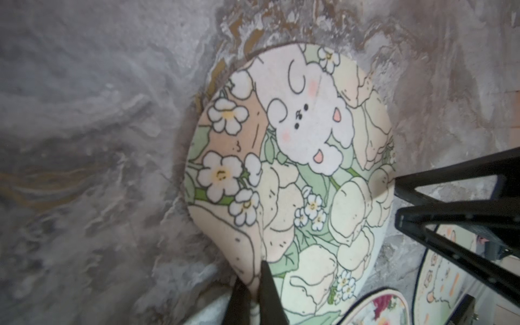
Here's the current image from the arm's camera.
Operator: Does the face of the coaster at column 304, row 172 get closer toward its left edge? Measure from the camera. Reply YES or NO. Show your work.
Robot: Normal (right, down, forward): x=0.48, y=0.12, z=-0.87
Result: YES
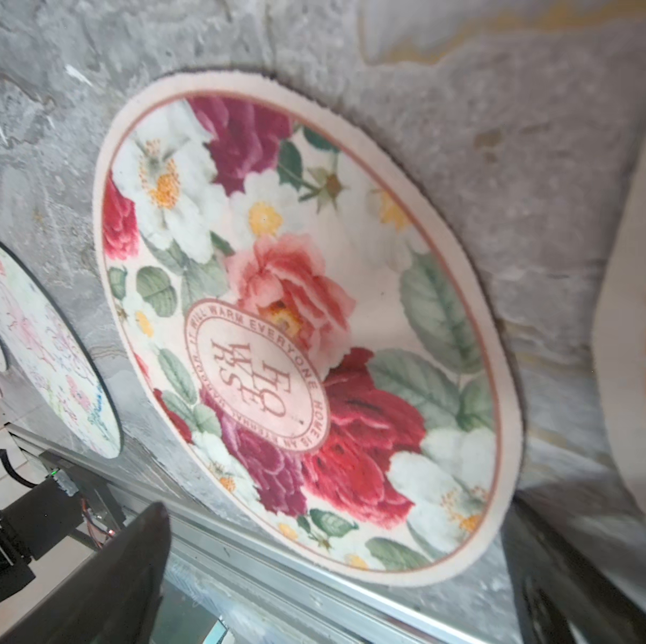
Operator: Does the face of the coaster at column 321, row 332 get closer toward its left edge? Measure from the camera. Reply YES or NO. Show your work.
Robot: Normal (right, down, forward): x=-0.56, y=0.44, z=-0.71
Result: NO
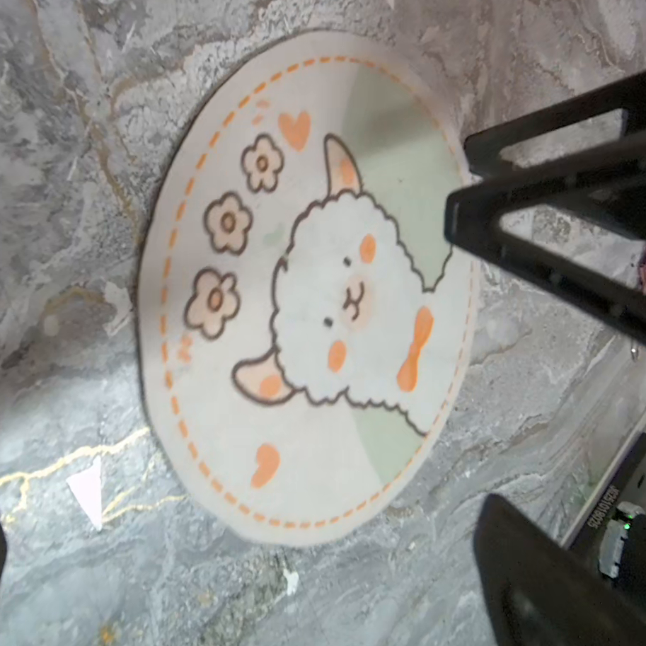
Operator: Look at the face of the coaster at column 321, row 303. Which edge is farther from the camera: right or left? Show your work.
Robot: Normal (right, down, forward): x=0.69, y=0.18, z=-0.70
Result: right
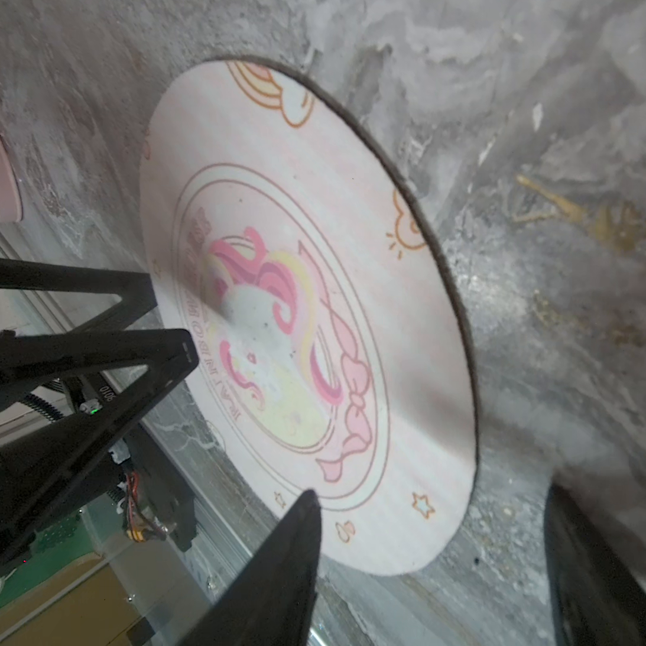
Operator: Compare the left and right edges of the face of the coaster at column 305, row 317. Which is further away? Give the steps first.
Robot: Normal (right, down, forward): x=-0.74, y=0.37, z=-0.56
Result: left
